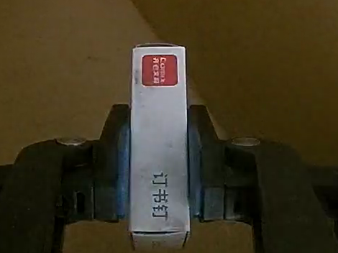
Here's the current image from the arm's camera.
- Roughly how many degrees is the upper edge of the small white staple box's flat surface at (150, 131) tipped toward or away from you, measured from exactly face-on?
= away by 31 degrees
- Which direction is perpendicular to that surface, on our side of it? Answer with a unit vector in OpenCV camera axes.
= (0.01, -0.53, -0.85)
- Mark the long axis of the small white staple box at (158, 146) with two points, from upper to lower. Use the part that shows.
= (157, 45) and (159, 247)
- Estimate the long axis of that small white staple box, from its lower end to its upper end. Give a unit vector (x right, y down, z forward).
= (-0.02, -0.86, 0.51)
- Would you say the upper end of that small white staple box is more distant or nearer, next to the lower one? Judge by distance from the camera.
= more distant
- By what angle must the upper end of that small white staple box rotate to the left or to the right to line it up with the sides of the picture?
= 0 degrees
